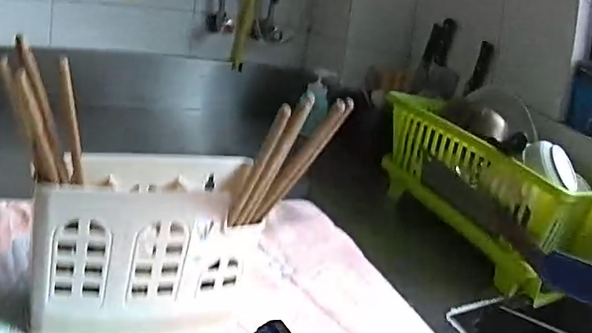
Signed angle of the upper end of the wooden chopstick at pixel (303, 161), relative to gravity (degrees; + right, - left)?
21
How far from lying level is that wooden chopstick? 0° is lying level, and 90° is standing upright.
63°
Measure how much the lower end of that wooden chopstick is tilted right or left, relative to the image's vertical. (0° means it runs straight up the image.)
38° left
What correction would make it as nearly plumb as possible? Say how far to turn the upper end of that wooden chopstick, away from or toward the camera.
Turn it 19° away from the camera
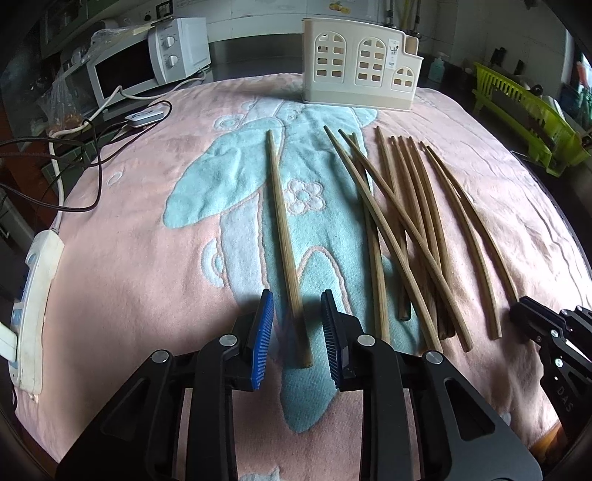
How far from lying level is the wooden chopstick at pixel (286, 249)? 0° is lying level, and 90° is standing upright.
1°
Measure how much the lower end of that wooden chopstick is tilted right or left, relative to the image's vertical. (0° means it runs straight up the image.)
9° right
